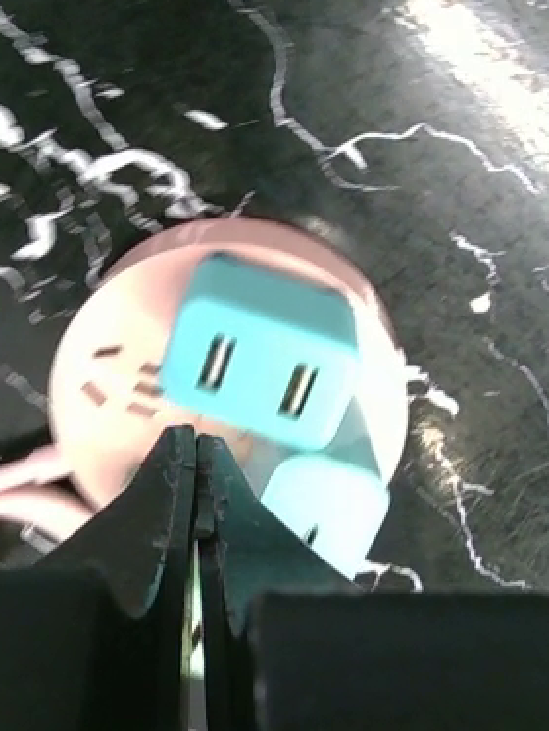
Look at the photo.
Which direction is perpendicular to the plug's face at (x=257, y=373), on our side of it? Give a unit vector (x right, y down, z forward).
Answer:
(-0.01, 0.33, -0.94)
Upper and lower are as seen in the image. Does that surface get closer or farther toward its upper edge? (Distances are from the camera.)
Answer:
Closer
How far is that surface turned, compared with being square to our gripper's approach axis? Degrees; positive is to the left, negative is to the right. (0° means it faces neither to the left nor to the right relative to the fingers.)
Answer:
6
